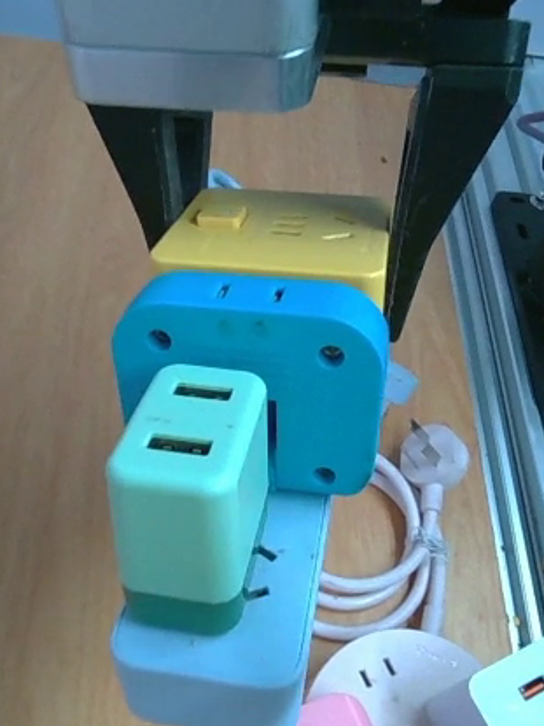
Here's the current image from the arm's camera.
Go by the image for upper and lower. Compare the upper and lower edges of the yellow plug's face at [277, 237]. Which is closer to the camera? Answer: lower
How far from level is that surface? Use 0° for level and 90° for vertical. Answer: 22 degrees
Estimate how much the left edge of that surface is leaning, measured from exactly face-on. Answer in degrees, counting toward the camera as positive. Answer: 0
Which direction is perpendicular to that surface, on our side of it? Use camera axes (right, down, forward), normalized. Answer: x=0.00, y=-0.84, z=-0.54
